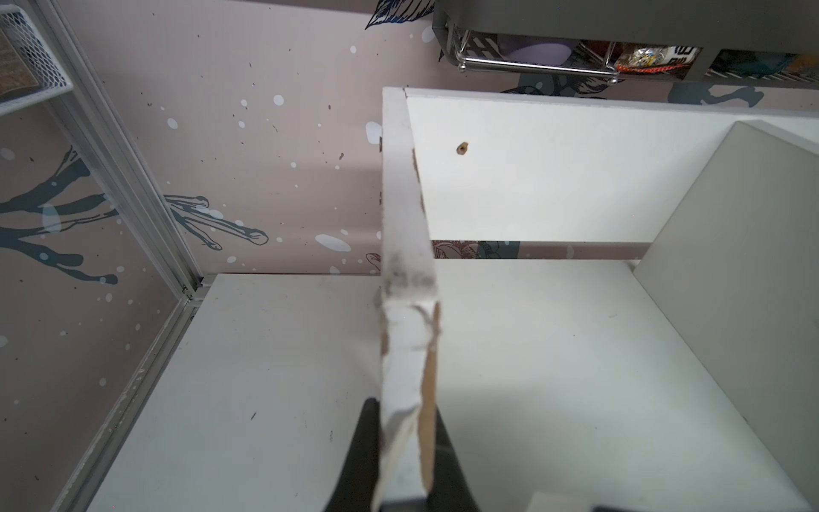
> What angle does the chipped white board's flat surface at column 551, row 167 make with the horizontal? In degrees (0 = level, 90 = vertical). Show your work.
Normal (right, down, forward): x=0.08, y=0.64, z=-0.77
Up: x=0.07, y=-0.72, z=-0.69
Result: 86 degrees
